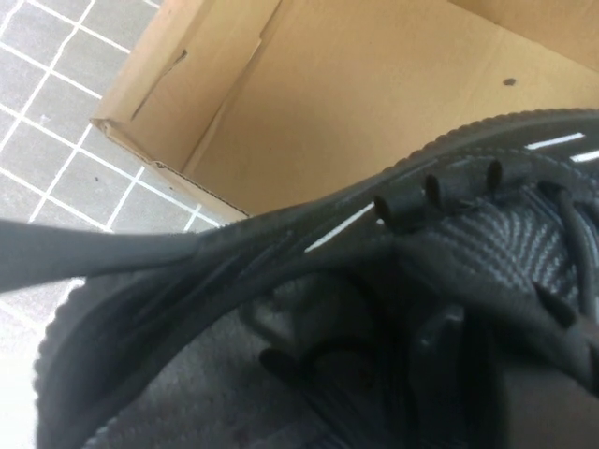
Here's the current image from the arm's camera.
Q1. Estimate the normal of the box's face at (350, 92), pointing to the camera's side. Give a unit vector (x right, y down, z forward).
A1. (-0.09, -0.17, -0.98)

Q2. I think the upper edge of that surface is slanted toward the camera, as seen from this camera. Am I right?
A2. no

